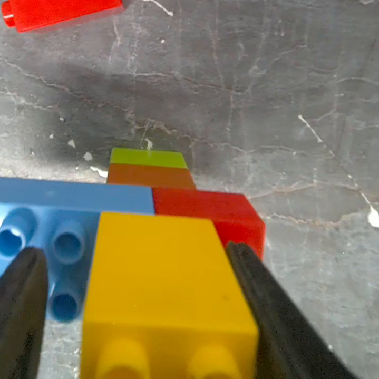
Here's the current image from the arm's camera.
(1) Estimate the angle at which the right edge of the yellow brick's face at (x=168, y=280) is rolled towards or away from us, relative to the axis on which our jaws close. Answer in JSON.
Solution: {"direction": "away", "degrees": 4}
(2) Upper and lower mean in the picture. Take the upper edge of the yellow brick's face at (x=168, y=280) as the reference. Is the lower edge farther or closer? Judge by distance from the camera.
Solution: Closer.
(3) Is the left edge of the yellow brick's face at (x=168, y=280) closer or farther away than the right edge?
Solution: Closer.
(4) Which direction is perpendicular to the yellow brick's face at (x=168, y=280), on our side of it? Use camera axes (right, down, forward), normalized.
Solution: [0.11, -0.91, -0.40]
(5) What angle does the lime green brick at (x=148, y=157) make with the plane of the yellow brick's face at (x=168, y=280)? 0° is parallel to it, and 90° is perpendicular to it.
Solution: 1 degree.
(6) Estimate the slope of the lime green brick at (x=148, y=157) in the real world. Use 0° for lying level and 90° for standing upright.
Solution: 2 degrees.
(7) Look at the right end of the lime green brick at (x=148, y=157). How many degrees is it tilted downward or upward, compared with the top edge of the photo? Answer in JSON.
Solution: {"direction": "down", "degrees": 4}
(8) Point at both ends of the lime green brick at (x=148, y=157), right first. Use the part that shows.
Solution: (x=187, y=160) and (x=110, y=155)
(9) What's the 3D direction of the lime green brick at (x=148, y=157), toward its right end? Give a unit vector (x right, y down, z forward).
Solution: [0.99, 0.04, 0.12]
